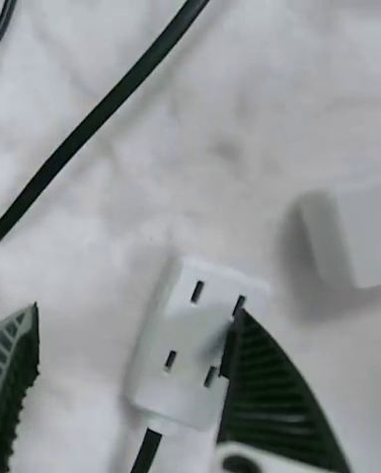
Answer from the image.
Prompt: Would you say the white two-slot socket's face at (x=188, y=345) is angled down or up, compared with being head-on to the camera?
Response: down

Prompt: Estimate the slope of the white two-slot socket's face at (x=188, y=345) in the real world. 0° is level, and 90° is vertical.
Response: 6°

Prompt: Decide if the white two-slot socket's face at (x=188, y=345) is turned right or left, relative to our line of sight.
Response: right

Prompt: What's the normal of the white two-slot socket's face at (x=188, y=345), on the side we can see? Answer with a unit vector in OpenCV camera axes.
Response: [0.17, 0.09, -0.98]

